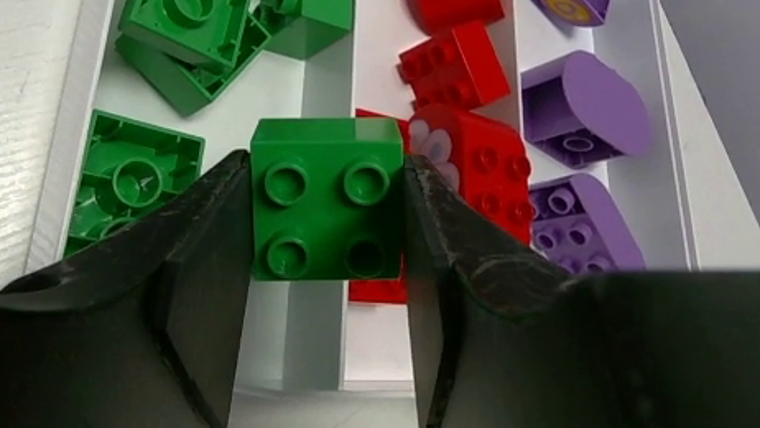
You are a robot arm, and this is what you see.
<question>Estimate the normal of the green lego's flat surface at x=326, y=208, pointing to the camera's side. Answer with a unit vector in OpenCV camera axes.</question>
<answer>(0.03, 0.36, -0.93)</answer>
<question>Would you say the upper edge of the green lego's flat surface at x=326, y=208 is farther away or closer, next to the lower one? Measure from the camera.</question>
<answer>Closer.</answer>
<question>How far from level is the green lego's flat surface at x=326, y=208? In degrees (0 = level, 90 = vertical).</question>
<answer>45 degrees.</answer>
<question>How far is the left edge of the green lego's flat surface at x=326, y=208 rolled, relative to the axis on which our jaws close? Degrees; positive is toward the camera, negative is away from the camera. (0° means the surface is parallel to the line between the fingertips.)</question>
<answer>0</answer>
